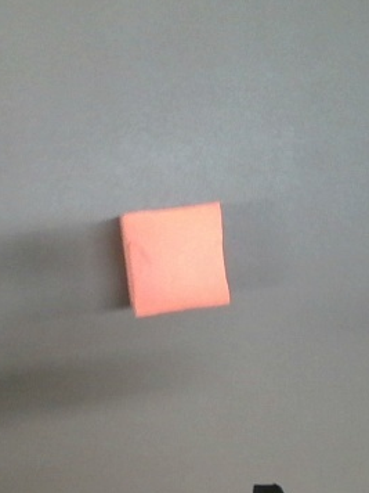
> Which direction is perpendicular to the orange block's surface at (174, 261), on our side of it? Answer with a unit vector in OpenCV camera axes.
(0.18, -0.03, -0.98)
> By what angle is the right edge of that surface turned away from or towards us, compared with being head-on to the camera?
10 deg away from us
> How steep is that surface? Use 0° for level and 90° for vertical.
4 deg
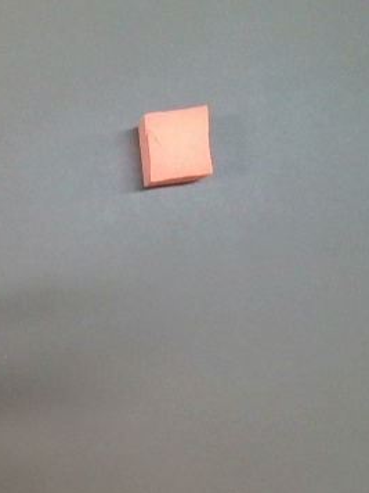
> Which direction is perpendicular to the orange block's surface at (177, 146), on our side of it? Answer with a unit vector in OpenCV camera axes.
(0.19, 0.02, -0.98)
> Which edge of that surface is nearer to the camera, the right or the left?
the left edge
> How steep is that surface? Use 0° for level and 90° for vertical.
1 deg
